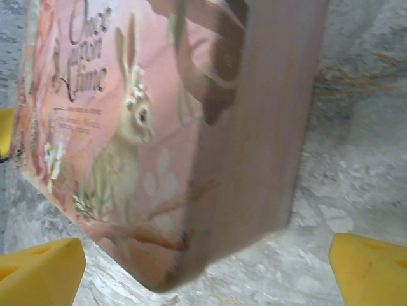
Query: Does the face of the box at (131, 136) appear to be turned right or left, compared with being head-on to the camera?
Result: left
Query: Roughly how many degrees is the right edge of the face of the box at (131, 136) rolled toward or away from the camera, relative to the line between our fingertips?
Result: toward the camera by 42°
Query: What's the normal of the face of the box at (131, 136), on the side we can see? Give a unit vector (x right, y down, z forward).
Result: x=-0.67, y=-0.05, z=-0.74
